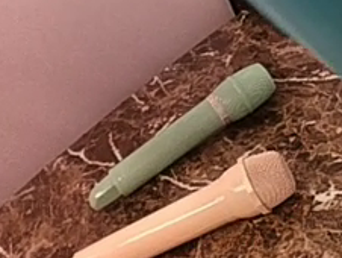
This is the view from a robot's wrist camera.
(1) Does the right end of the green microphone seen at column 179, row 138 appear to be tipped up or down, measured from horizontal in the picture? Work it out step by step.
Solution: Ends: right column 269, row 74; left column 90, row 205
Result: up
